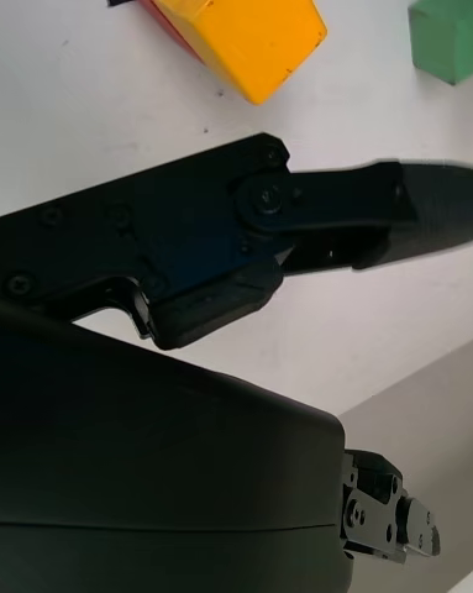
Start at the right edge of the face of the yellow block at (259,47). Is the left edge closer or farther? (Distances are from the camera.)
closer
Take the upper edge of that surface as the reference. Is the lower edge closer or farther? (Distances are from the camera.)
farther
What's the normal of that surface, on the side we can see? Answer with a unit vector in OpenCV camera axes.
[0.40, 0.63, -0.67]
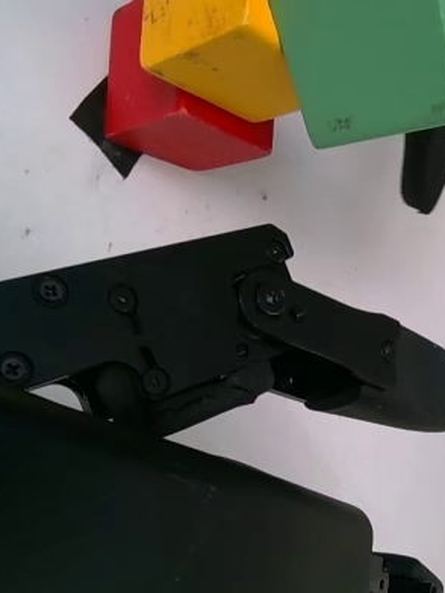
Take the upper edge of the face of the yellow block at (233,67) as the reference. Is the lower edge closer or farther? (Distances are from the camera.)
farther
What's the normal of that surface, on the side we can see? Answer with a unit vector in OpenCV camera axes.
[-0.07, 0.99, -0.13]
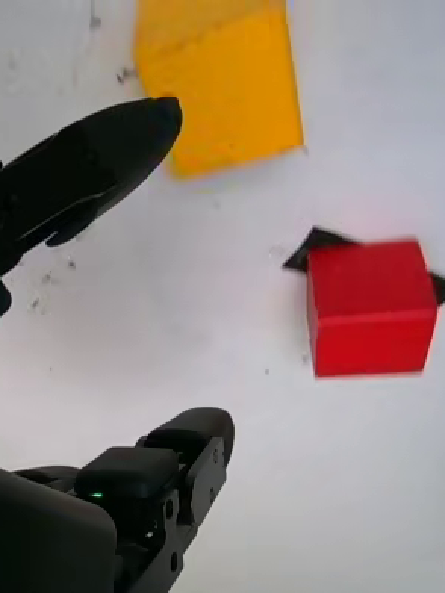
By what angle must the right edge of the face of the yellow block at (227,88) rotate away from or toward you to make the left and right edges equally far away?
turn it 1° toward me
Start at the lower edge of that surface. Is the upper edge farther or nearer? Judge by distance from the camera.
nearer
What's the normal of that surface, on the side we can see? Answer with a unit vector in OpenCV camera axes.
[0.00, 0.66, -0.75]
